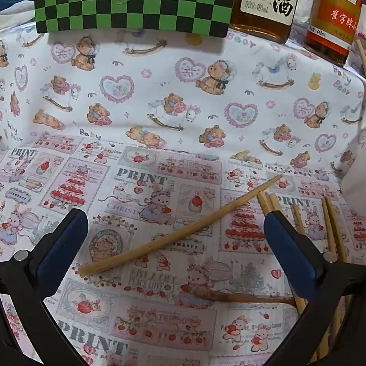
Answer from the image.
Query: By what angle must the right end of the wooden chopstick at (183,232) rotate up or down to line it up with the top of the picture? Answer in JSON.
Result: {"turn": "down", "degrees": 26}
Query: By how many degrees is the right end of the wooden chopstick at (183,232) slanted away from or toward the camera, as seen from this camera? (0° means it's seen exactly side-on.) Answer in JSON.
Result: {"direction": "away", "degrees": 28}
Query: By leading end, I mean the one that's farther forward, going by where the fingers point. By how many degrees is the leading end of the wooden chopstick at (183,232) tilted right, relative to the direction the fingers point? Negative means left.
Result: 60
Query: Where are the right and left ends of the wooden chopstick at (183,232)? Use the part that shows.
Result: (281,175) and (79,274)
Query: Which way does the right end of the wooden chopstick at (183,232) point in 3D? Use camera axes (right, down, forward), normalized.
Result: [0.83, -0.33, 0.44]
